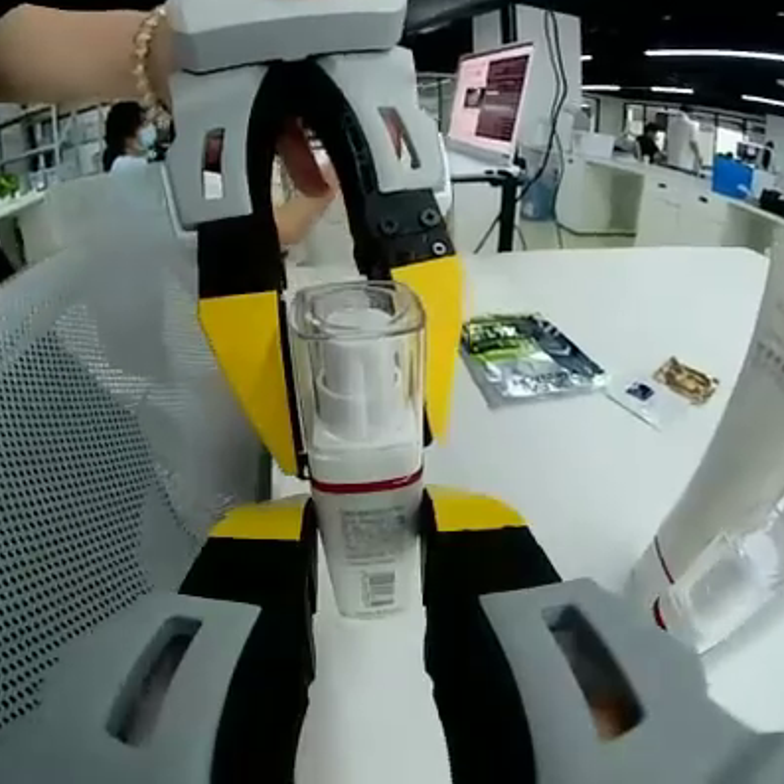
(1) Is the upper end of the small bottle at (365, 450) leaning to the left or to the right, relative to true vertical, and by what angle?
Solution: to the left by 1 degree
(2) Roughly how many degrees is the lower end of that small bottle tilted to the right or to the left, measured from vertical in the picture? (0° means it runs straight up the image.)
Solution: to the right by 3 degrees
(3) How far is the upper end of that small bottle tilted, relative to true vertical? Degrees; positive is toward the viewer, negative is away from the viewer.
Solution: -13
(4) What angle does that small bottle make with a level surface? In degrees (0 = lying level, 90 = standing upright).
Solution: 77 degrees
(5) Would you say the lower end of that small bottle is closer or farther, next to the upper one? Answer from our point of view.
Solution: farther
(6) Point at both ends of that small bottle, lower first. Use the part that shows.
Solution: (376, 616) and (356, 281)
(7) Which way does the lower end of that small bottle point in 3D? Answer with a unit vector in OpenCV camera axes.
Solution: x=0.03, y=0.91, z=0.42
